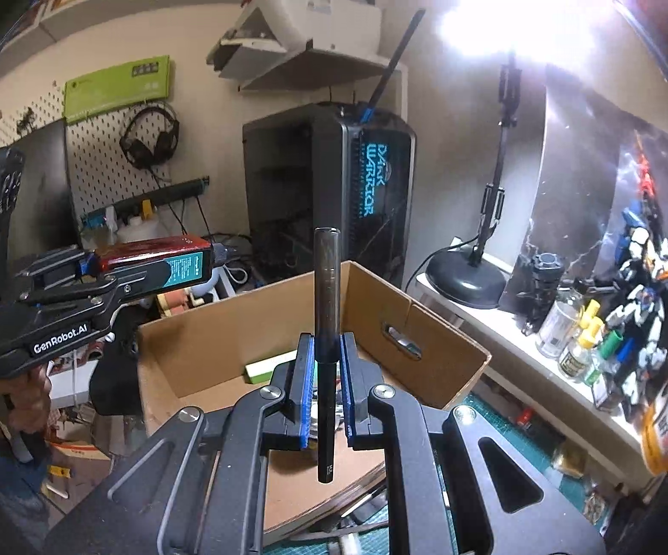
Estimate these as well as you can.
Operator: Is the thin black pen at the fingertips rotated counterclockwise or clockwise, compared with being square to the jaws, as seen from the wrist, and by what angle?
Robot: 0°
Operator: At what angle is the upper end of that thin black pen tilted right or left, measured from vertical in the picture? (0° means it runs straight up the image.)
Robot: 0°
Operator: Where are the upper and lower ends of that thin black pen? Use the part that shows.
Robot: (326, 227) and (326, 483)
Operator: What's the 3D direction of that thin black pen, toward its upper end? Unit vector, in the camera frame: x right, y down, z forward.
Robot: x=0.00, y=-1.00, z=-0.04
